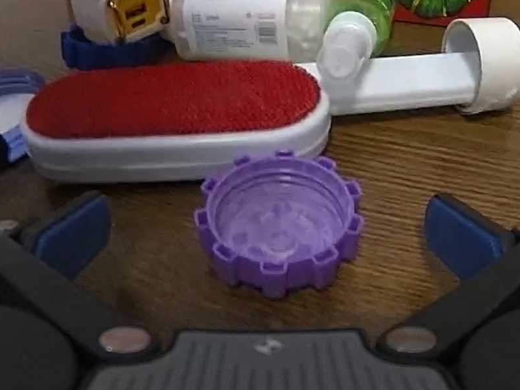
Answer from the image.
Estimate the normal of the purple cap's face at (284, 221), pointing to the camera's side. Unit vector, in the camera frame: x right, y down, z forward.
[-0.08, -0.68, -0.73]
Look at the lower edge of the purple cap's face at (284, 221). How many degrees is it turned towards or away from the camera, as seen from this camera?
Towards by 40°
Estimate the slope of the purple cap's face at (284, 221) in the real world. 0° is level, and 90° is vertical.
2°
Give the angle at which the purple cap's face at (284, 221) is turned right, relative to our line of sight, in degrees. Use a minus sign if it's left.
-3
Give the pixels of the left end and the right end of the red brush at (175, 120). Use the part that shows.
(23, 142) and (327, 97)
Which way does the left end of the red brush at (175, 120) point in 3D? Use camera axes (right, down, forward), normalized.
[-0.99, 0.16, -0.02]
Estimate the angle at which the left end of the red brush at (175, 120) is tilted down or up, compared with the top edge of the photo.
Down by 8°
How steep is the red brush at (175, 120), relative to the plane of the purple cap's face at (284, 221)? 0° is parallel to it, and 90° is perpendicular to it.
1°
